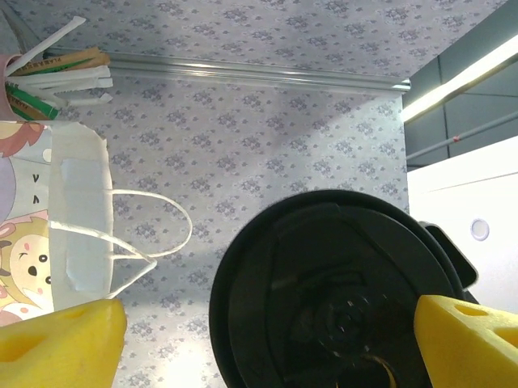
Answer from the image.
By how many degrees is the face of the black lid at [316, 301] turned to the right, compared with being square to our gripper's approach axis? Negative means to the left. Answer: -2
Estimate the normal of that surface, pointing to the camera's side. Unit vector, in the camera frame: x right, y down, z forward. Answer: (-0.06, -0.11, -0.99)
